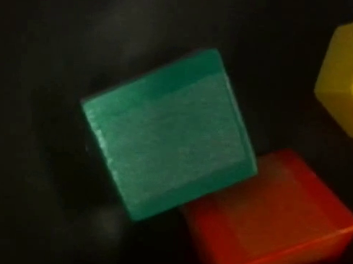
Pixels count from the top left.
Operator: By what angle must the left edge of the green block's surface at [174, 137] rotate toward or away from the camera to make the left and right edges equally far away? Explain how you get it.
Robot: Normal (right, down, forward): (0.12, 0.00, -0.99)
Result: Turn it away from the camera by 7 degrees.
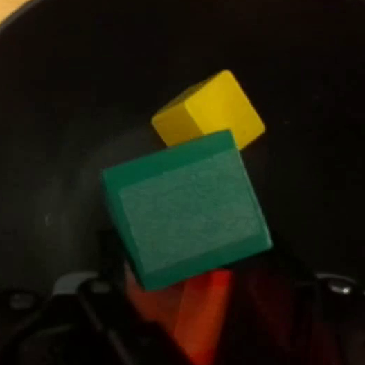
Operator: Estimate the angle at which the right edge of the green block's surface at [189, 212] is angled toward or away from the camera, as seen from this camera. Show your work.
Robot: Normal (right, down, forward): (0.17, -0.11, -0.98)
Result: Away by 11 degrees.
